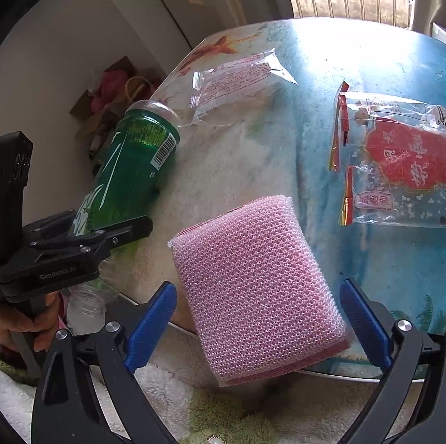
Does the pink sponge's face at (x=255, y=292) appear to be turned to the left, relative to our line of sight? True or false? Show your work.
Normal (right, down, forward): x=-0.33, y=-0.35, z=-0.87
Result: true

